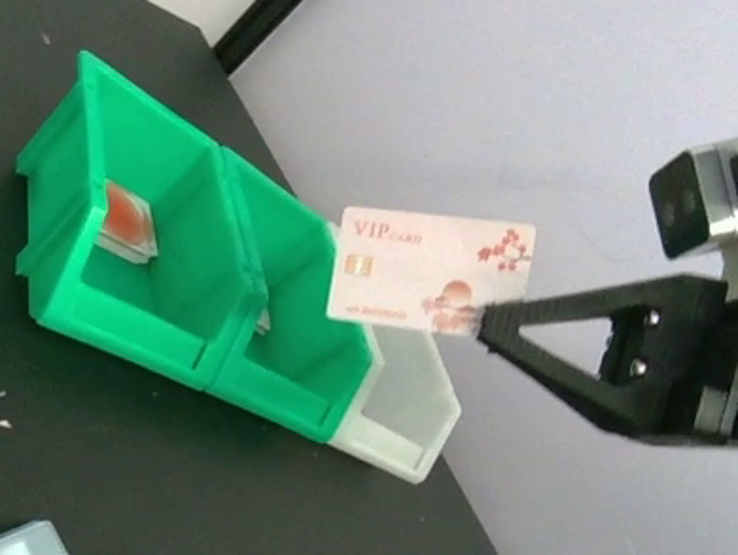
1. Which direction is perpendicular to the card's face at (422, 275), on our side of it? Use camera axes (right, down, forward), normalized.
(0.09, -0.21, -0.97)
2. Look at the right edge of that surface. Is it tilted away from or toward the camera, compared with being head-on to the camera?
Away
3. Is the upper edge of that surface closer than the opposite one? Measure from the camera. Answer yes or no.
No
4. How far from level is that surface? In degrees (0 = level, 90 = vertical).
61°
